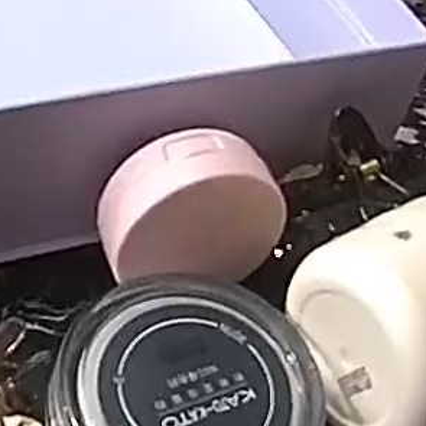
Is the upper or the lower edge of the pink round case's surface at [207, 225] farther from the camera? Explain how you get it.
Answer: Normal (right, down, forward): (0.38, 0.67, -0.64)
Result: lower
